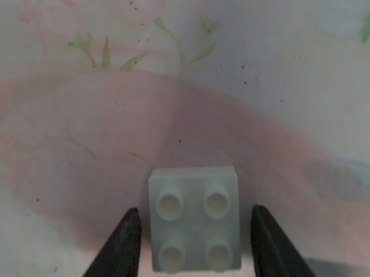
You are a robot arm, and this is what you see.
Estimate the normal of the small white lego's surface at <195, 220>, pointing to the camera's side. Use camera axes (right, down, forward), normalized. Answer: (-0.04, 0.09, -1.00)
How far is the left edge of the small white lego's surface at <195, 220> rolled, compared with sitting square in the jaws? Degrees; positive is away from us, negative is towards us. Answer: 1
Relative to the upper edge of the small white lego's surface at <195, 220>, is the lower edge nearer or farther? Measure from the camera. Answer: farther
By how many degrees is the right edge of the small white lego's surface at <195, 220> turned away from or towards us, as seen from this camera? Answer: 0°
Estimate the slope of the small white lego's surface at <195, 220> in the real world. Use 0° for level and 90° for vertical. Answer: 7°
